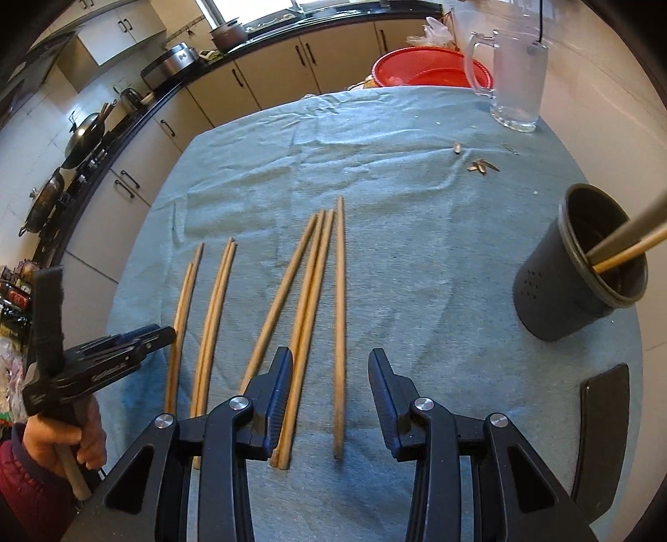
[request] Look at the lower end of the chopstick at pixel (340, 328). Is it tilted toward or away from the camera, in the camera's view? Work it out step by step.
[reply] Ends: lower (338, 459); upper (340, 196)
Axis, upper to lower (right, down, forward): (-0.01, 0.88, -0.47)
Result: toward
